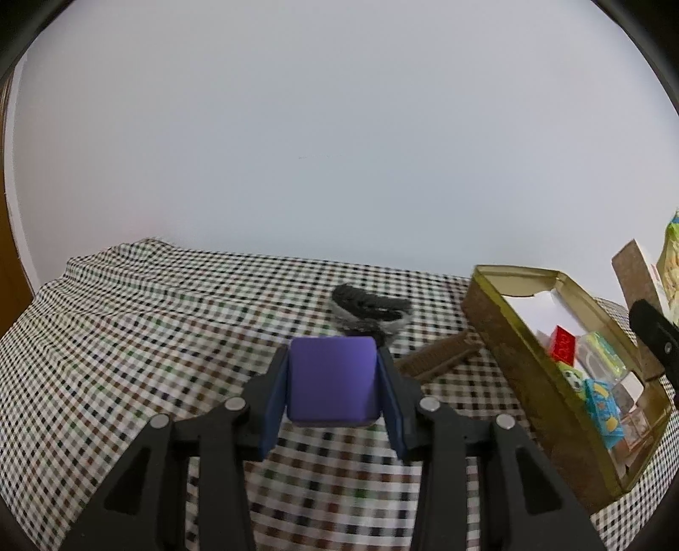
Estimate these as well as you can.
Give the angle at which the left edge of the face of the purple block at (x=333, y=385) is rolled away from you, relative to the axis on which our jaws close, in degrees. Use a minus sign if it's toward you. 0
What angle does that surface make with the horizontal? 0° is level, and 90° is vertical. 24 degrees
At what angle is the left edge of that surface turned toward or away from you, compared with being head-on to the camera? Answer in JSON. {"direction": "toward", "degrees": 1}
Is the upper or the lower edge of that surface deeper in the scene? the upper edge
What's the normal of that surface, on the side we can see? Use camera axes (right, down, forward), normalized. (0.04, -0.59, -0.80)
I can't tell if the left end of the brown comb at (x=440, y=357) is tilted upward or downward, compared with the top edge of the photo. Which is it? down
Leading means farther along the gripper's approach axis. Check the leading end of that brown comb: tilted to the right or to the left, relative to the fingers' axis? right
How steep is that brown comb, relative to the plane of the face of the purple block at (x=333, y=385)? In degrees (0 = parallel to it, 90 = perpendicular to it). 11 degrees
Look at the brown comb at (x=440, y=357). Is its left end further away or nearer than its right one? nearer
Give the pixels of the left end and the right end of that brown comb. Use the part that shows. (x=399, y=376) and (x=479, y=335)
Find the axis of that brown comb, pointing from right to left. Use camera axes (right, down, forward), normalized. (-0.89, 0.17, -0.42)
